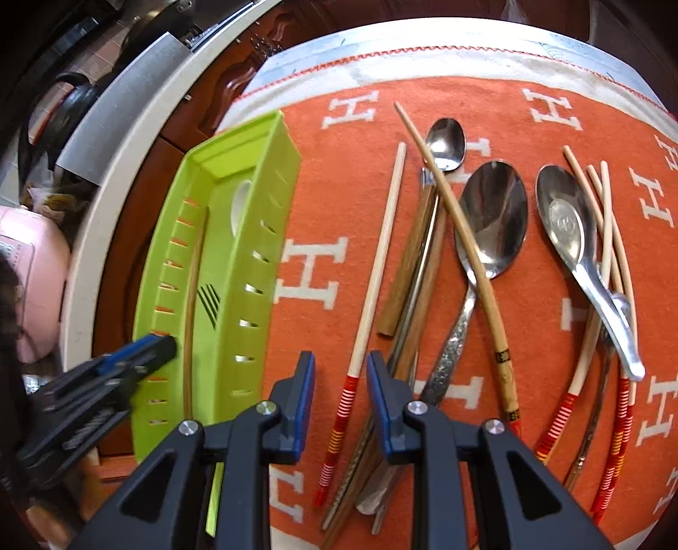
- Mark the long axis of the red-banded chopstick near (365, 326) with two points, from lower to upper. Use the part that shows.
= (316, 507) and (402, 142)
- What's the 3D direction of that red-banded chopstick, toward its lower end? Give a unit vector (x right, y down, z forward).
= (-0.23, 0.95, -0.20)
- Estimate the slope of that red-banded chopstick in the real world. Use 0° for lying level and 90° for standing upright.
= 1 deg.
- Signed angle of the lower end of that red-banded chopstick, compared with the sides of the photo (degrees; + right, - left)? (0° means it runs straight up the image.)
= -13
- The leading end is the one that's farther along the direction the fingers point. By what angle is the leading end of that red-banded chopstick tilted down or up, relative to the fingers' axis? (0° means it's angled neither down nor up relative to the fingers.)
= 67 deg up.
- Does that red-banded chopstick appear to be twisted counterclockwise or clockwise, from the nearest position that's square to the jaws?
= Clockwise.
